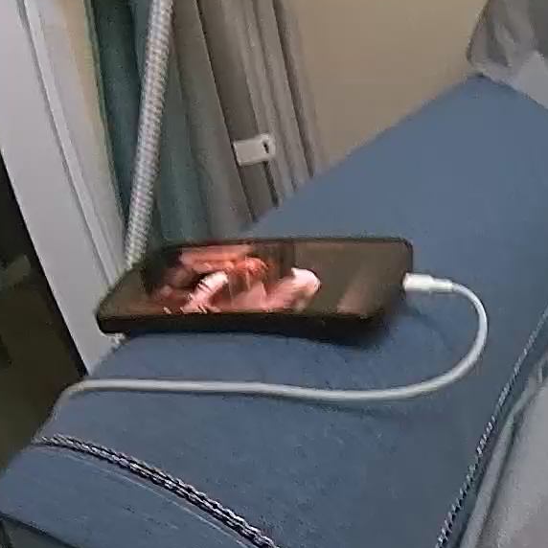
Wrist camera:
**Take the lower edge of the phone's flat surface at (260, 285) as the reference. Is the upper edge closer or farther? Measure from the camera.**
Farther.

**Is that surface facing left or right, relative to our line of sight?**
Left.

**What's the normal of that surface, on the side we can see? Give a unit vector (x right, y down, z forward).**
x=-0.19, y=-0.86, z=-0.48

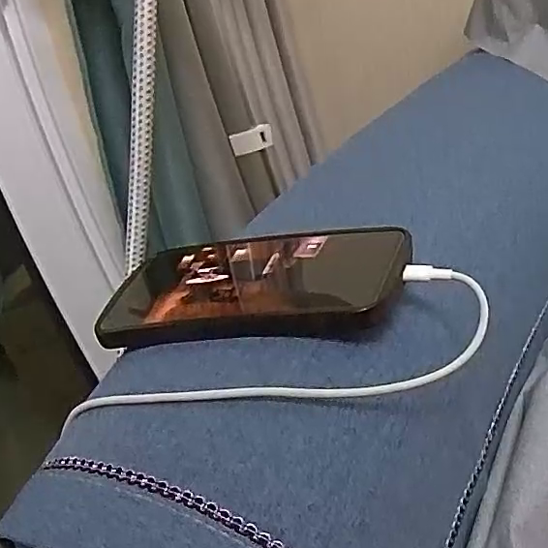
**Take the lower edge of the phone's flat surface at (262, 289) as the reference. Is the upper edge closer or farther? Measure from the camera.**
Farther.

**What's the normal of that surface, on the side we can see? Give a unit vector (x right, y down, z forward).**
x=-0.26, y=-0.83, z=-0.49

